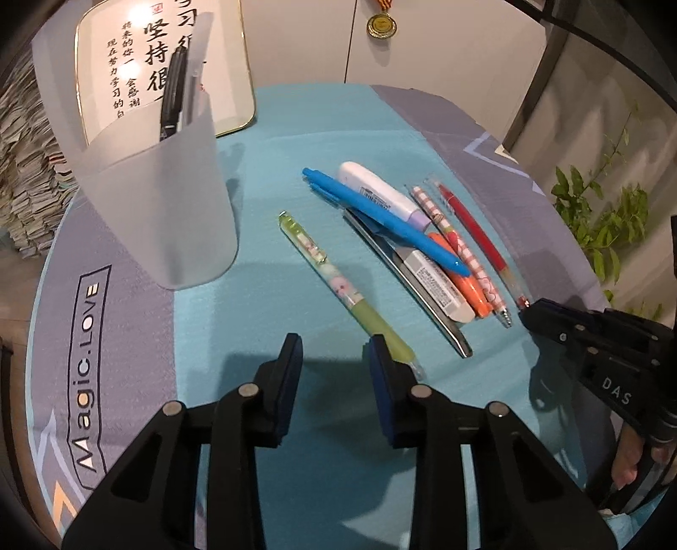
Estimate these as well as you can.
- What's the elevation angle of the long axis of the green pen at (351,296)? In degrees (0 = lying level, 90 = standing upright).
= 1 deg
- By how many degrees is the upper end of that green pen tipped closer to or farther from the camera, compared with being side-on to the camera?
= farther by 16 deg
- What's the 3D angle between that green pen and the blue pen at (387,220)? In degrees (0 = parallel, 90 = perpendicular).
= 10 deg
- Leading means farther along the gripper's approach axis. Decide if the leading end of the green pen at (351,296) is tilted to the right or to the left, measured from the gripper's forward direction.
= left
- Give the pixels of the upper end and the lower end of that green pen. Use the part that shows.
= (278,215) and (424,377)
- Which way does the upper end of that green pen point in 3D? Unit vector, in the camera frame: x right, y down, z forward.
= x=-0.64, y=-0.70, z=0.32
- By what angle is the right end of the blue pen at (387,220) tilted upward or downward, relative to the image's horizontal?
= down by 32 deg
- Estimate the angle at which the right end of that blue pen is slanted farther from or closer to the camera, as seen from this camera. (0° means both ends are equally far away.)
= closer by 20 deg
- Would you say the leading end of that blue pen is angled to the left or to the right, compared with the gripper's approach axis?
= left
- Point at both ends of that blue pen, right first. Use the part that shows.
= (469,275) and (301,171)
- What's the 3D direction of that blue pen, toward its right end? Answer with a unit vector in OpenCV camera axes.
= x=0.75, y=0.57, z=-0.34
